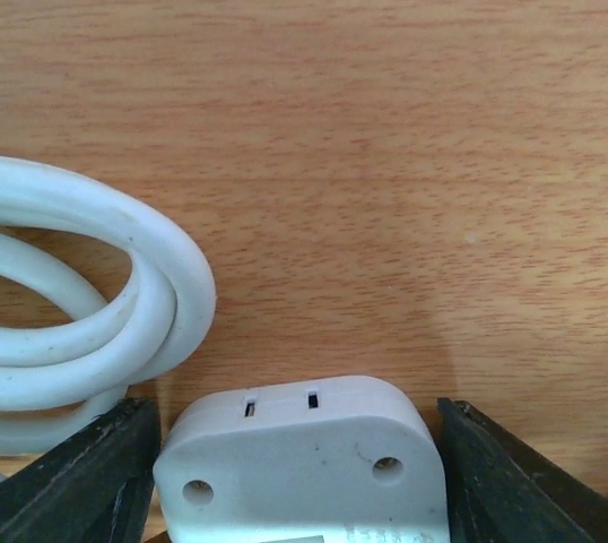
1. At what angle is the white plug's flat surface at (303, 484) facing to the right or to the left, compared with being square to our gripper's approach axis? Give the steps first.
Normal (right, down, forward): (0.01, 0.19, -0.98)
Fingers: (-0.01, -0.44, 0.90)
Result: 0 degrees
